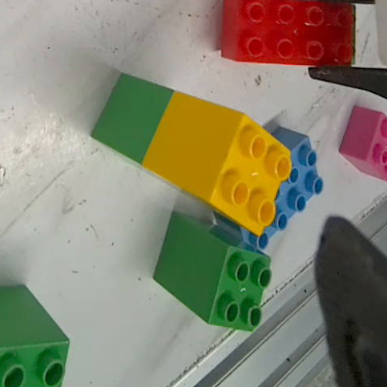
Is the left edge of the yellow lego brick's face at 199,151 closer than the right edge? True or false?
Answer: false
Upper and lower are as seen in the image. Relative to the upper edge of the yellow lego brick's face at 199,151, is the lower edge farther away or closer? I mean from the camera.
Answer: closer
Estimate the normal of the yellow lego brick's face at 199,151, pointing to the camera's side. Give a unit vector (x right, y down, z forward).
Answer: (-0.58, -0.31, -0.75)
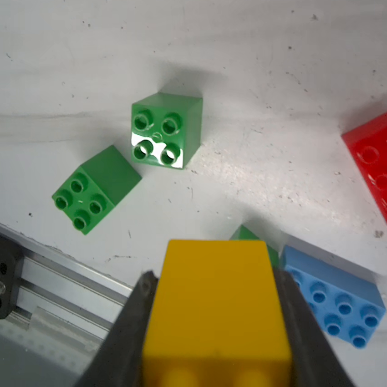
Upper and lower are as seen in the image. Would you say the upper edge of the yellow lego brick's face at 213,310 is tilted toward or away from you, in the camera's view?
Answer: away
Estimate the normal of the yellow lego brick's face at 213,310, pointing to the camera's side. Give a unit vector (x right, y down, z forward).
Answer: (-0.01, -0.86, -0.51)
